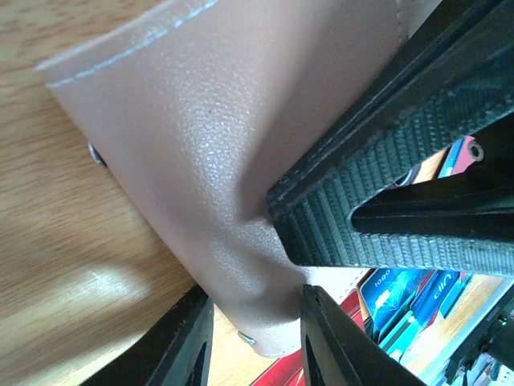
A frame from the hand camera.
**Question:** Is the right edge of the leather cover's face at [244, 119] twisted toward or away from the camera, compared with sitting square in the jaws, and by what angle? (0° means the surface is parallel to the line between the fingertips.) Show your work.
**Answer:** Normal (right, down, forward): x=0.36, y=0.36, z=-0.86
Line between the fingertips: x=1.00, y=0.01, z=-0.01
Result: 21° away

